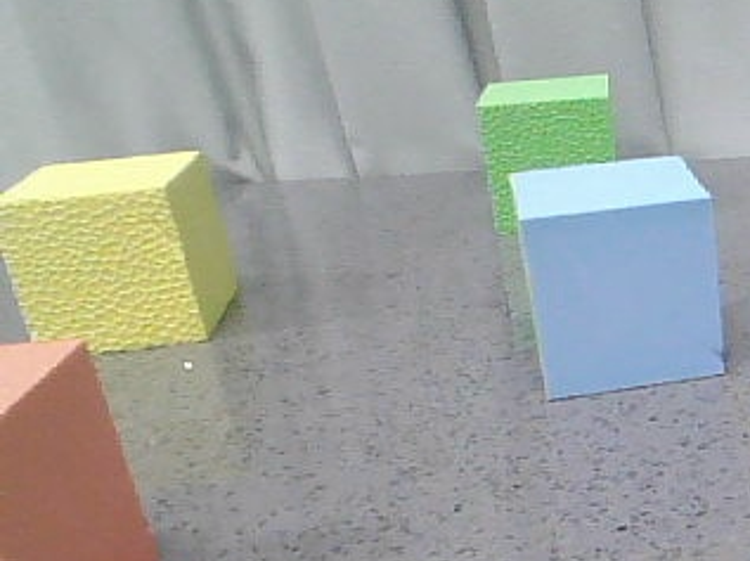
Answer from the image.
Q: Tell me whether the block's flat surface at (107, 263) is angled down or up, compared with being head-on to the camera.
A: Down.
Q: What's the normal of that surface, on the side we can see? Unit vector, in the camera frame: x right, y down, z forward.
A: [-0.07, 0.31, -0.95]
